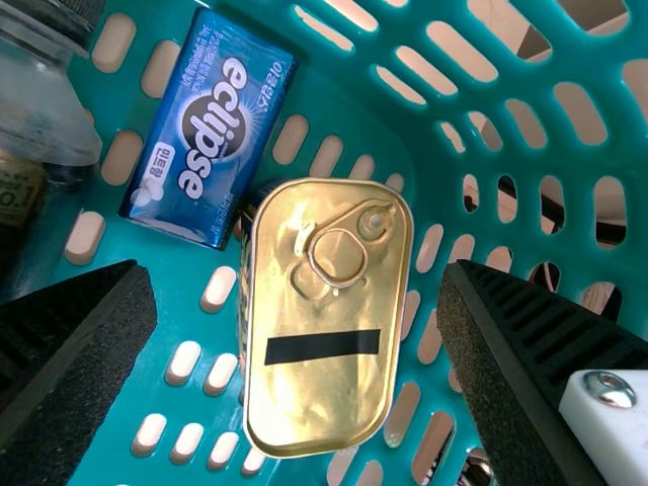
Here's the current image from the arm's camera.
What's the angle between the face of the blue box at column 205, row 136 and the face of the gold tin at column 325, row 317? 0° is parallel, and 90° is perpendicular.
2°.

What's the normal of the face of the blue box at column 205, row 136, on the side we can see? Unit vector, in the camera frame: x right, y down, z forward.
(0.27, 0.19, -0.94)

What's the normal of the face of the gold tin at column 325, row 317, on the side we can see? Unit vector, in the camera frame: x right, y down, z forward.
(0.30, 0.21, -0.93)

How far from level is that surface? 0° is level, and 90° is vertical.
2°.

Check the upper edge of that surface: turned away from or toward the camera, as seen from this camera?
Toward.

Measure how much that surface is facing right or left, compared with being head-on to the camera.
19° right.

